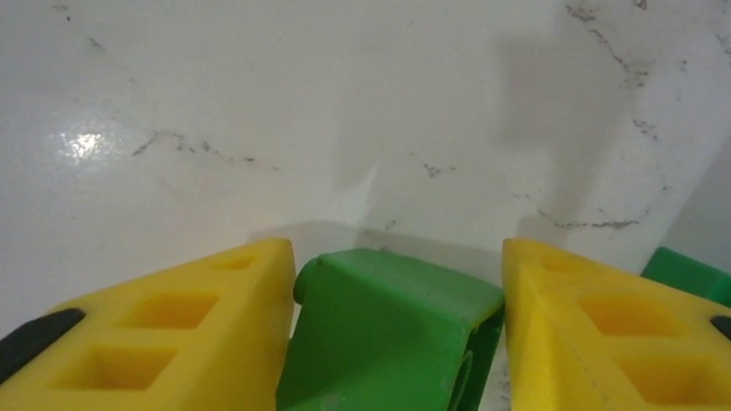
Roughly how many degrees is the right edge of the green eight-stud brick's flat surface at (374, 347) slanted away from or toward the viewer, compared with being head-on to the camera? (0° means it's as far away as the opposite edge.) Toward by 27 degrees
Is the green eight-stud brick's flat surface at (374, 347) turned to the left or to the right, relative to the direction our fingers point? Left
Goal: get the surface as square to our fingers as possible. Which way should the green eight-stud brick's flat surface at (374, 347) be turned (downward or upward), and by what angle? Turn it down by 39 degrees
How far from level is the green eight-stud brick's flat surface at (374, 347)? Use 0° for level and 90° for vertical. 30 degrees
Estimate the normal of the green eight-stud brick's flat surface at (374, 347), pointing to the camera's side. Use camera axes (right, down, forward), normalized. (-0.45, 0.02, -0.89)
